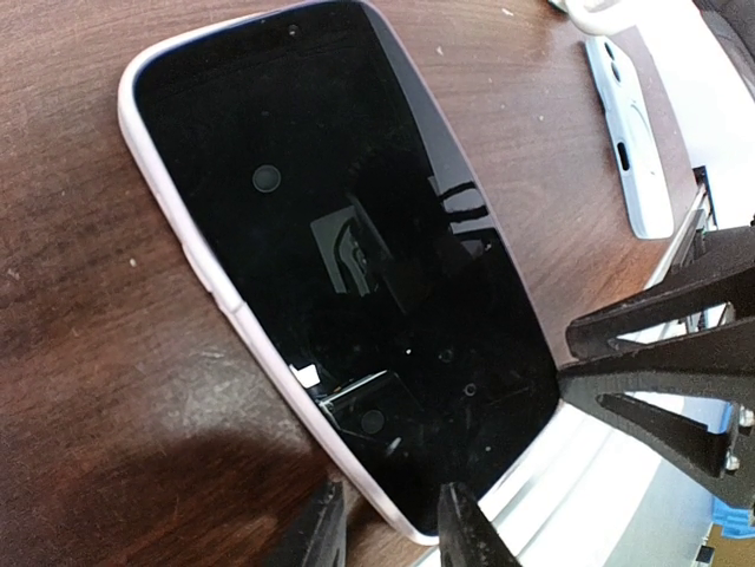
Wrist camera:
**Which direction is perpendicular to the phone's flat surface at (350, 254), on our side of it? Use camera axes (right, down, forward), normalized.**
x=0.51, y=-0.07, z=-0.86

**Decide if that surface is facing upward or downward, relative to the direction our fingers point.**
Up.

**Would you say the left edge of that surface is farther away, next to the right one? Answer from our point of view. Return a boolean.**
False

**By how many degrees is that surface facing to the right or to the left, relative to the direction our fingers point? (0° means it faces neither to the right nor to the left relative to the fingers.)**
36 deg right.

